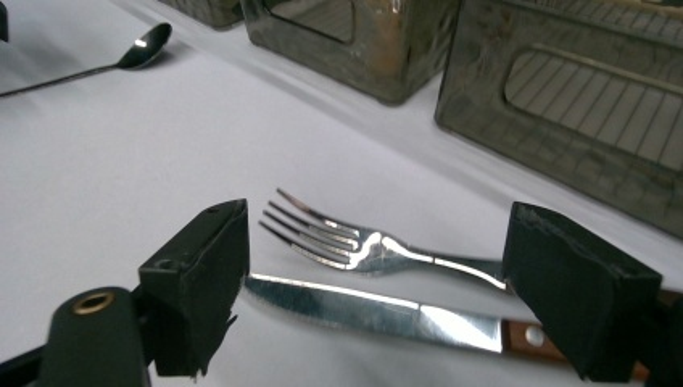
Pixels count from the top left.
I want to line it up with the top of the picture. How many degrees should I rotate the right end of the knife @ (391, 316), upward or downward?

turn it up by 11 deg

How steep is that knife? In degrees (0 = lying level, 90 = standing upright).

2 deg

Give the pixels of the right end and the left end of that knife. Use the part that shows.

(564, 351) and (243, 286)

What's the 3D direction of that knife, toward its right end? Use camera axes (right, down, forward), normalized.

[0.97, 0.13, -0.20]

